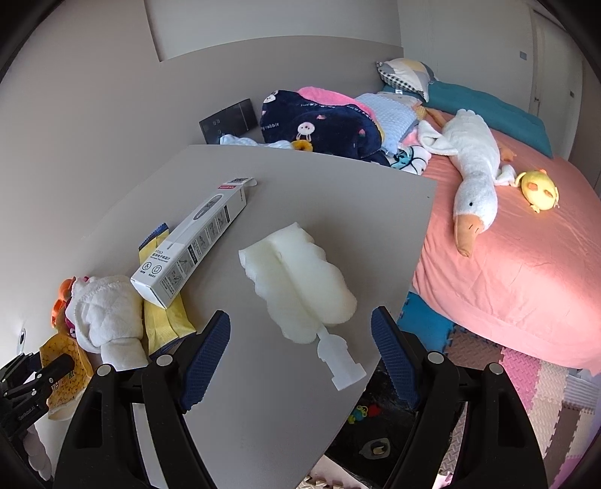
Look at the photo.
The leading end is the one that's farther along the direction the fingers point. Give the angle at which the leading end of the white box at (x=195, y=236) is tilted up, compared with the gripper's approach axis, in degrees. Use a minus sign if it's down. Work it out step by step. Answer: Ends: upper (x=251, y=176); lower (x=146, y=301)
Axis, lower to upper (right, down, forward): x=0.28, y=-0.66, z=0.70
Fingers: x=0.00, y=-0.22, z=0.98
Result: 31
